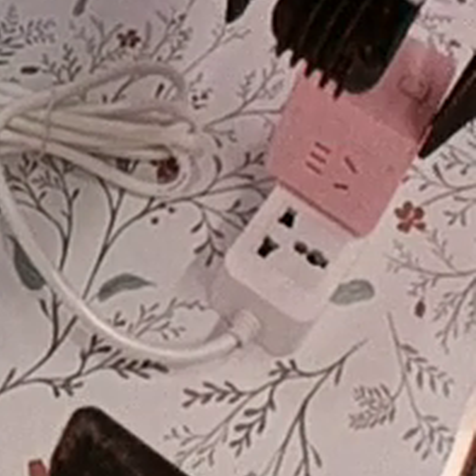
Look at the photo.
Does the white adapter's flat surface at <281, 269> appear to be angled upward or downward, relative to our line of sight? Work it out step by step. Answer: Normal (right, down, forward): (0.21, -0.54, -0.81)
Result: upward
